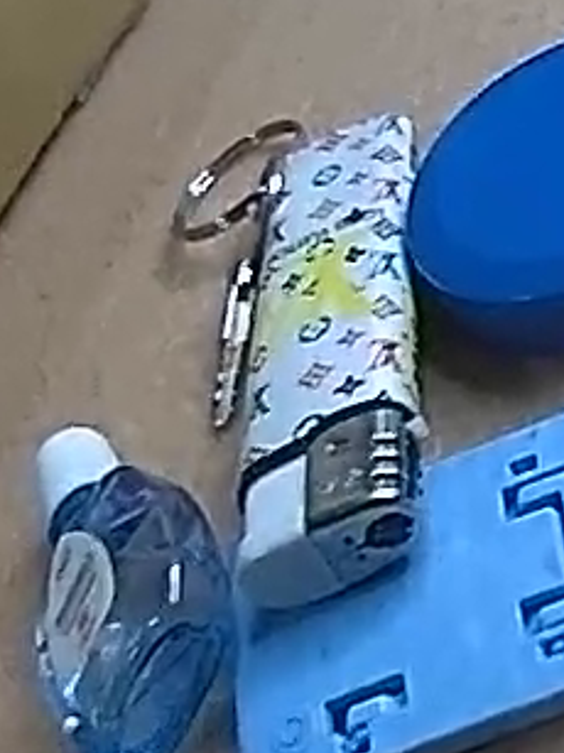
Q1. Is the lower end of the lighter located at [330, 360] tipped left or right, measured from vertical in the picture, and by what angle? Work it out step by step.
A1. Ends: lower [331, 610]; upper [344, 111]
Result: 2° left

